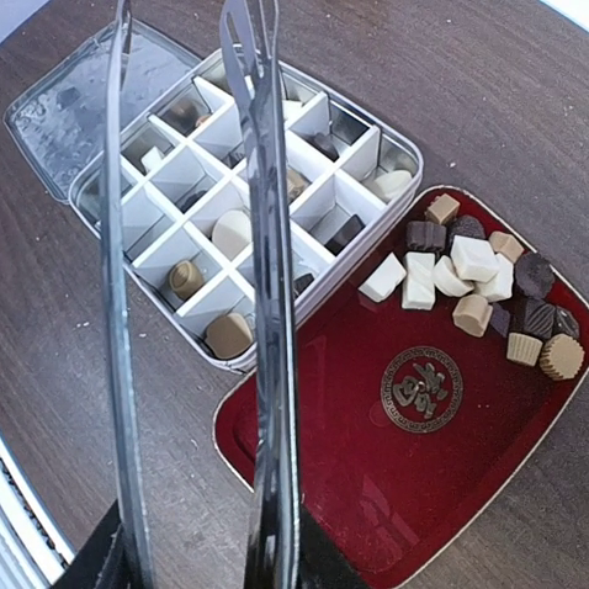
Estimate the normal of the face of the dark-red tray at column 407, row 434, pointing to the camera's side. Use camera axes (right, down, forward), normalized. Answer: (-0.08, -0.26, -0.96)
